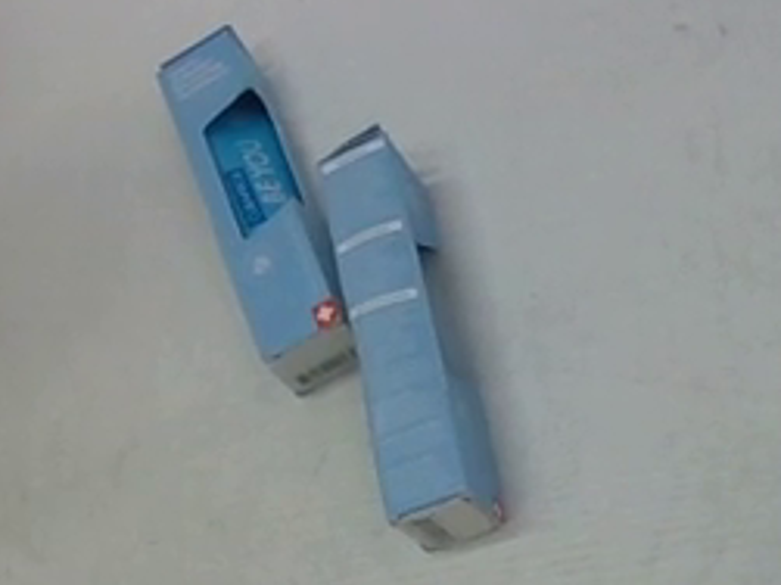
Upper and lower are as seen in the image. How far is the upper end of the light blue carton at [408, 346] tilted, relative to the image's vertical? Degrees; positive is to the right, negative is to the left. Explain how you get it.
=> Ends: upper [360, 131]; lower [453, 544]
Result: -13
